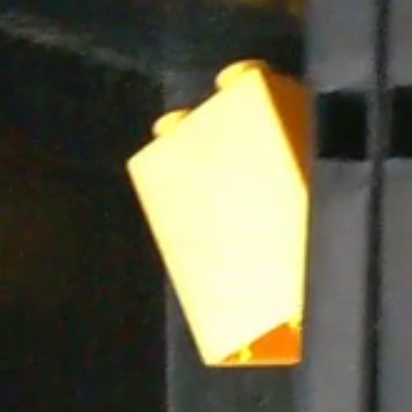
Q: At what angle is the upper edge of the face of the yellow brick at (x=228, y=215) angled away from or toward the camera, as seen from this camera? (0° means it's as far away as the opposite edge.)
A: away by 6 deg
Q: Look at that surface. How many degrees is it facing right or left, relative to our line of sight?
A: left by 43 deg
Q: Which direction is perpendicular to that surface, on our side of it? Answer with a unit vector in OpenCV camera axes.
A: [-0.69, -0.09, -0.72]
